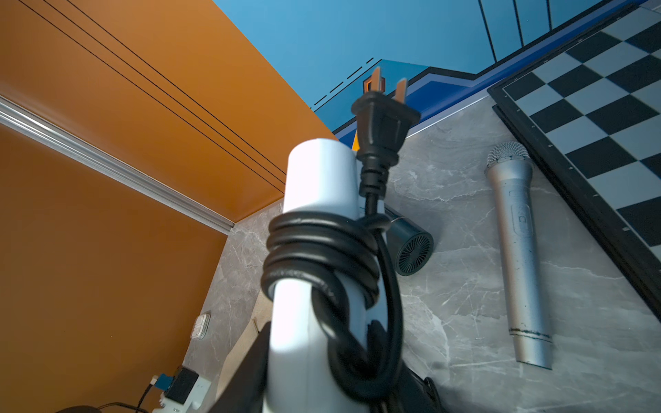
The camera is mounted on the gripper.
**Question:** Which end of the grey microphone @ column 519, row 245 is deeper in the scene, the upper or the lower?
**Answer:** the upper end

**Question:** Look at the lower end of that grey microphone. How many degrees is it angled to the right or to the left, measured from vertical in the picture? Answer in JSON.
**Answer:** {"direction": "right", "degrees": 6}

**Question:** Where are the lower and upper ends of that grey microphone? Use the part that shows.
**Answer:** column 532, row 364 and column 507, row 141

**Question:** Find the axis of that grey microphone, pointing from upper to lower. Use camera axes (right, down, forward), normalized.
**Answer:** [-0.20, 0.90, -0.38]

